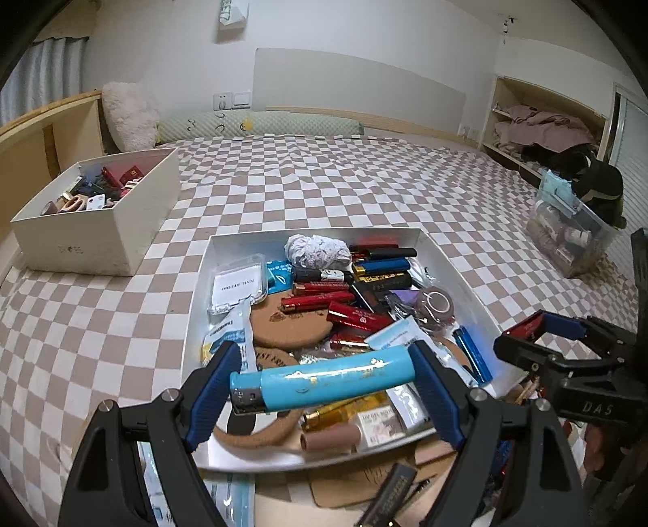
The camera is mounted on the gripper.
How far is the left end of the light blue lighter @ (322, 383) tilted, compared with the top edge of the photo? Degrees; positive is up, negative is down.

-10

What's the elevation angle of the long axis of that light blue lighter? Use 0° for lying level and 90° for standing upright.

4°.

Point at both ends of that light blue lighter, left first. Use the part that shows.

(230, 396) and (412, 362)

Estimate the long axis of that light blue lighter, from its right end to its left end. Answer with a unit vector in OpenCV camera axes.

[-0.98, 0.13, -0.17]

